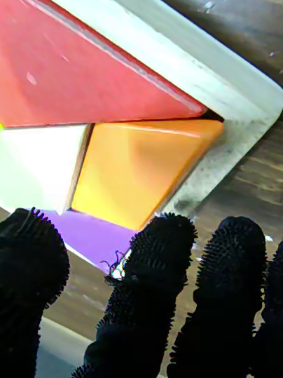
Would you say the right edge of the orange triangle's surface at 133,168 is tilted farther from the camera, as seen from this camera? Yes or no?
No.
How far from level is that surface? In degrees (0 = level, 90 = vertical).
0 degrees.
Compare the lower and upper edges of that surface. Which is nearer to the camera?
The upper edge.
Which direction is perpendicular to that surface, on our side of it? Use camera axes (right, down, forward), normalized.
x=-0.47, y=0.69, z=-0.55
